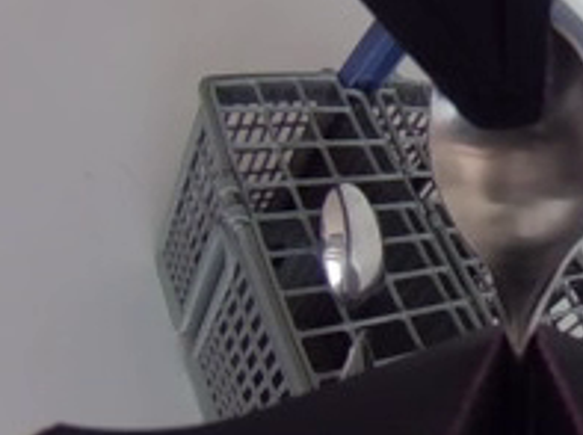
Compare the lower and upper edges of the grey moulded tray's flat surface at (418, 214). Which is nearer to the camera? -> lower
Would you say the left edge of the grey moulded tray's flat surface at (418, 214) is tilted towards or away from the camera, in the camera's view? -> towards
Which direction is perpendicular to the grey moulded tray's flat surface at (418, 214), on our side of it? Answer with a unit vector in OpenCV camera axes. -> x=0.29, y=-0.57, z=-0.77
